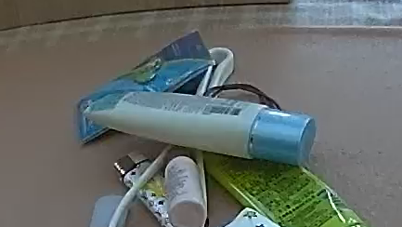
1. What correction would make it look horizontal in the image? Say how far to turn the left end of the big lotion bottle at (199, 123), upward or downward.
turn it downward by 10 degrees
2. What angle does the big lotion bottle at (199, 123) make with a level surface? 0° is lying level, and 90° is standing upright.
4 degrees
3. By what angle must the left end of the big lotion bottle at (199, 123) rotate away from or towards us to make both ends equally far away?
turn it towards us by 24 degrees
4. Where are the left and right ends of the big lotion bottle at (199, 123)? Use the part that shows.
(87, 105) and (312, 145)
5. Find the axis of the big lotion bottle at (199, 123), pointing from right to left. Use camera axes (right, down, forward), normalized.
x=-0.91, y=-0.17, z=0.39
